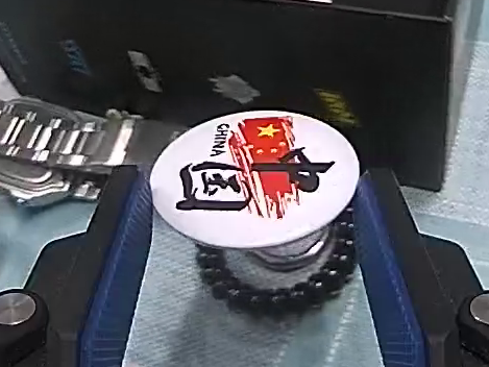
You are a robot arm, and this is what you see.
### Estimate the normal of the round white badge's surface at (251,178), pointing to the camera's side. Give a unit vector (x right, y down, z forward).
(-0.12, -0.62, -0.77)

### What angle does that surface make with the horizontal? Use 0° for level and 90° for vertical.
8°

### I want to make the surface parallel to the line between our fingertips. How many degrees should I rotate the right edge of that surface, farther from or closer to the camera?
turn it farther from the camera by 6°

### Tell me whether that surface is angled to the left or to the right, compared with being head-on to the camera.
left

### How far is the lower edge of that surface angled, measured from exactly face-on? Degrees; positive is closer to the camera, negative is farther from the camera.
39

